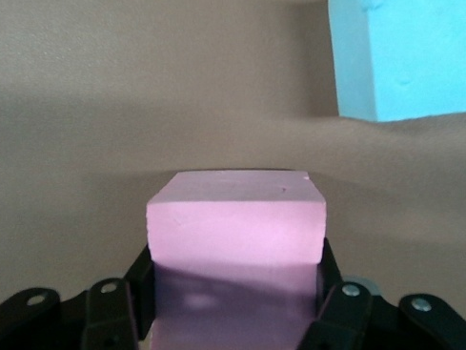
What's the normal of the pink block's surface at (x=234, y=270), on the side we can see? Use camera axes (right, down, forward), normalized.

x=-0.05, y=0.22, z=-0.98

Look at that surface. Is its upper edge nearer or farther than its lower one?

Nearer

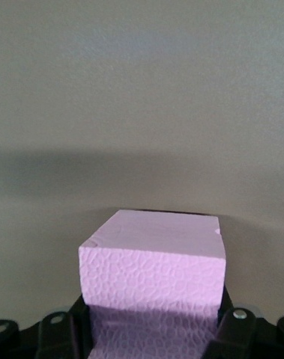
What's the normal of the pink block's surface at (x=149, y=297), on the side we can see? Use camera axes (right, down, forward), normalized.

x=-0.16, y=0.17, z=-0.97

